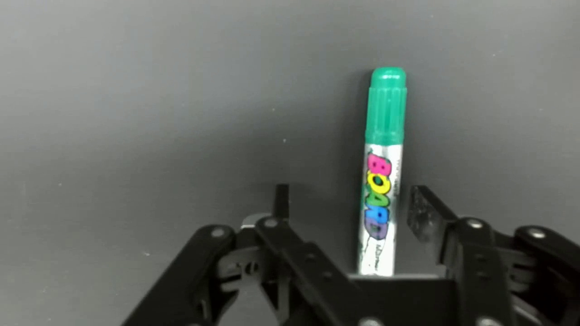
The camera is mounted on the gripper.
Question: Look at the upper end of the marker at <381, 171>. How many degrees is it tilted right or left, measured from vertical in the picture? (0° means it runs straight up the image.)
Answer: Right by 4°.

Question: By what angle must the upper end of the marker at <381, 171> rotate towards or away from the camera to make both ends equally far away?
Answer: Turn it away from the camera by 16°.

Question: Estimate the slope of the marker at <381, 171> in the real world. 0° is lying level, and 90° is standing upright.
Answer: 5°.

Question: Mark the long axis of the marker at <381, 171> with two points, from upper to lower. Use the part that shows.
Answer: <389, 67> and <374, 276>

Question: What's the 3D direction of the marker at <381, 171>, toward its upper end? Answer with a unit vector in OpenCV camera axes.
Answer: x=0.00, y=-0.97, z=-0.24

